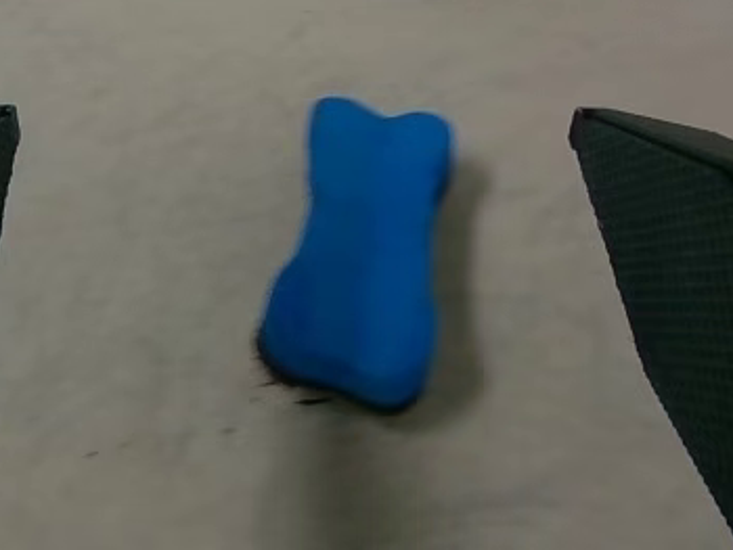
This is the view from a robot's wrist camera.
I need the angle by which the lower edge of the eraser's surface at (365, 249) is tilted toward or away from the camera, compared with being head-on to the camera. 36 degrees toward.
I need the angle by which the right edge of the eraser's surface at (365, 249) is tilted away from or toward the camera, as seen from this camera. 6 degrees away.
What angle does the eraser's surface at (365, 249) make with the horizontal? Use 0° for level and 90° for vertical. 2 degrees.
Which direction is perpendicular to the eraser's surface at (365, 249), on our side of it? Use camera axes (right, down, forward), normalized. [0.09, -0.56, -0.82]
